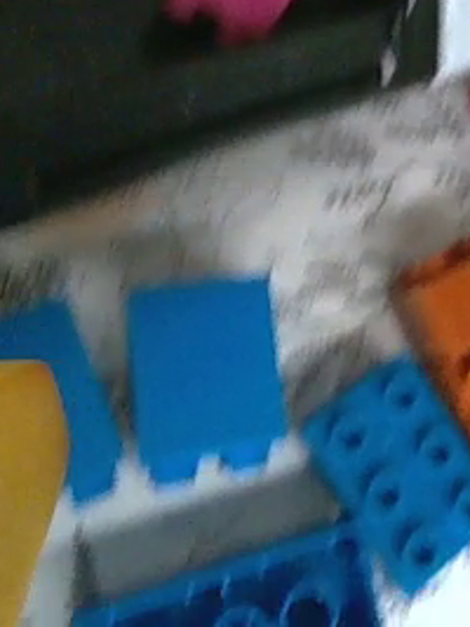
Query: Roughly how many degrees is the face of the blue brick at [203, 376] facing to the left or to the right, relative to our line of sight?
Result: 7 degrees right
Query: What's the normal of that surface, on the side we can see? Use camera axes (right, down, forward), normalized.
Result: (0.15, -0.10, -0.98)
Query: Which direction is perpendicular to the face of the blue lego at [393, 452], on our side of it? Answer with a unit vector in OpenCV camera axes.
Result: (0.14, -0.11, -0.98)
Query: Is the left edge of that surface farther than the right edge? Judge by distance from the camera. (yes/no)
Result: no
